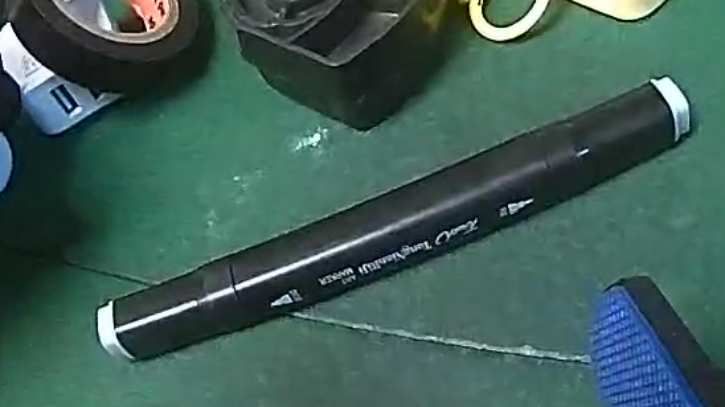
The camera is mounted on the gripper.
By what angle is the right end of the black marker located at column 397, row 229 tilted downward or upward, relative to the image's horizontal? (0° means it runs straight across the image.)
22 deg upward
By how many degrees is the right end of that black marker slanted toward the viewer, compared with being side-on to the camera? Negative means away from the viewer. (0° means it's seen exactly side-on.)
2
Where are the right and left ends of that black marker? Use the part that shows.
column 687, row 101 and column 100, row 339
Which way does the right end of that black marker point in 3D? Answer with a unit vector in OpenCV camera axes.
x=0.93, y=-0.37, z=-0.06
